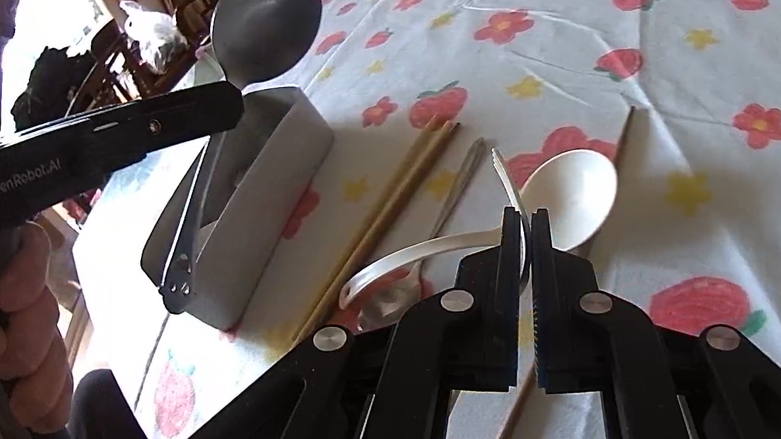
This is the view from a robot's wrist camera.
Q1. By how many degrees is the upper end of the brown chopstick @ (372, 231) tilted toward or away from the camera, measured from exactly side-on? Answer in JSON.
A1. {"direction": "away", "degrees": 11}

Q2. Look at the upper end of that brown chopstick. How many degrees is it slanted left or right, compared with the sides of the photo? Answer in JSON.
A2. {"direction": "right", "degrees": 33}

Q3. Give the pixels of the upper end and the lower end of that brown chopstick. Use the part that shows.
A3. (450, 117) and (299, 345)

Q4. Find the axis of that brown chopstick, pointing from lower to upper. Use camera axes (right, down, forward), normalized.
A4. x=0.55, y=-0.81, z=0.22

